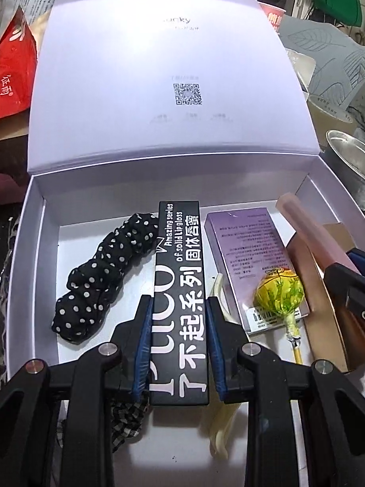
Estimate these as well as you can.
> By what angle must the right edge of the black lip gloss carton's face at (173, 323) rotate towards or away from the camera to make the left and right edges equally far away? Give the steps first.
Normal (right, down, forward): x=0.05, y=-0.60, z=-0.80
Result: turn it towards the camera by 1°
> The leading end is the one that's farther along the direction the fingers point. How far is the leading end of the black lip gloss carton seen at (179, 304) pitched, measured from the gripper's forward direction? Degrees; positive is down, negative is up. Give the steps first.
Ends: upper (181, 200); lower (176, 407)
Axis, lower to upper (right, down, forward): x=0.01, y=-0.80, z=0.60
Fingers: x=-0.04, y=-0.28, z=0.96
Result: -37
